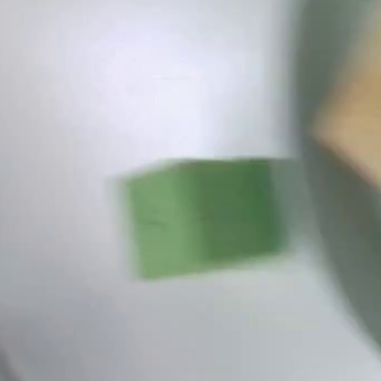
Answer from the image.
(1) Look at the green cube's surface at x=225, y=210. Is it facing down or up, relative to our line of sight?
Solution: Up
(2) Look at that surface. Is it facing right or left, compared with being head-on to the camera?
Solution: Right
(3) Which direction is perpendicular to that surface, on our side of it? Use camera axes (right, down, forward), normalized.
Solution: (0.55, -0.24, -0.80)
